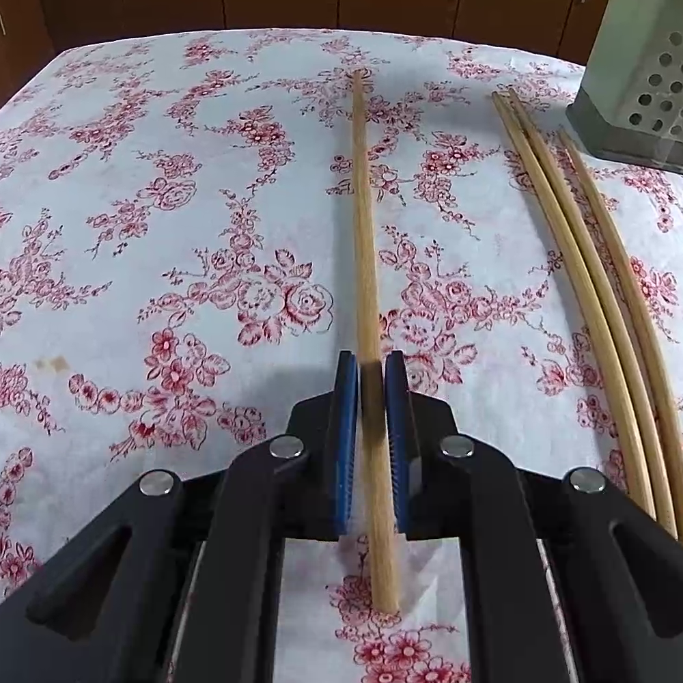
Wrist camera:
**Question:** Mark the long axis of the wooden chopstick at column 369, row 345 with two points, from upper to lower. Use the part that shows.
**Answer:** column 356, row 72 and column 384, row 613

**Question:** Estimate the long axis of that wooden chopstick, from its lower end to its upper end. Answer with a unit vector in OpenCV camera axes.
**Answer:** (-0.01, -0.87, 0.49)

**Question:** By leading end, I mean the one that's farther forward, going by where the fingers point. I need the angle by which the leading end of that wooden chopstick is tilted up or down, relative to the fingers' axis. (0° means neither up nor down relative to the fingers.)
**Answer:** 35° up

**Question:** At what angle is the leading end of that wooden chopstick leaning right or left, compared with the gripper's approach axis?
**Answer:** 3° left

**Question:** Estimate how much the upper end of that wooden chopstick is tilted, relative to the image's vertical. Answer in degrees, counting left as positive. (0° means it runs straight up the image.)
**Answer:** 3

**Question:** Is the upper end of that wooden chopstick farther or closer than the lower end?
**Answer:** farther

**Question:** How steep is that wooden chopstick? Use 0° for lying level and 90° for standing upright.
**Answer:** 2°

